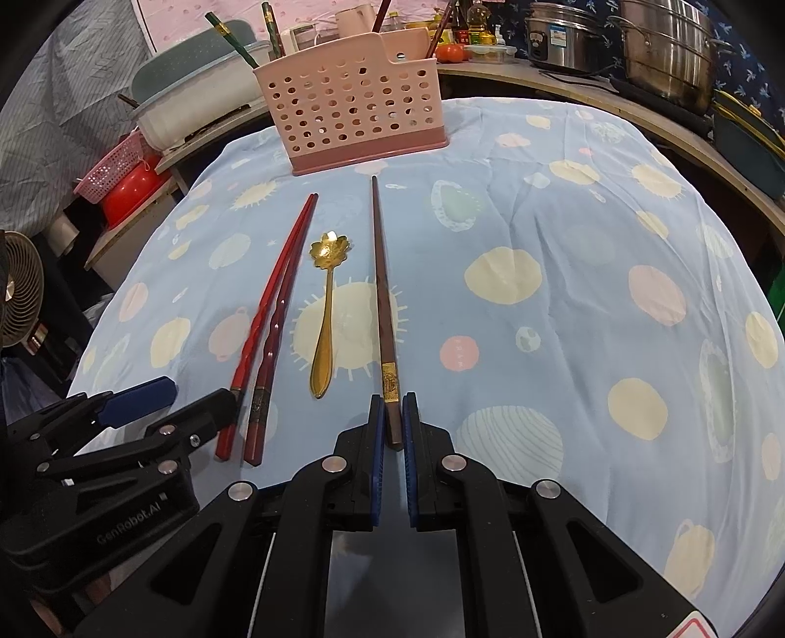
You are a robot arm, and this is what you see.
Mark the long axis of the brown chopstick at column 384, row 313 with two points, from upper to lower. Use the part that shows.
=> column 374, row 175 and column 395, row 450
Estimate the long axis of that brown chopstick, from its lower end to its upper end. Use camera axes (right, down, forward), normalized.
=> x=-0.08, y=-0.77, z=0.63
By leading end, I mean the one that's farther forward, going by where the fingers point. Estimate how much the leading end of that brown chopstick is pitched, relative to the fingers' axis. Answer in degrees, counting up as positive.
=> 38
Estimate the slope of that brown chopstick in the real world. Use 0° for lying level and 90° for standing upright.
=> 1 degree
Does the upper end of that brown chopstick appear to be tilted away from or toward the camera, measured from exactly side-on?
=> Away
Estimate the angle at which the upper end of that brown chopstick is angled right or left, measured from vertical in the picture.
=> Left by 5 degrees
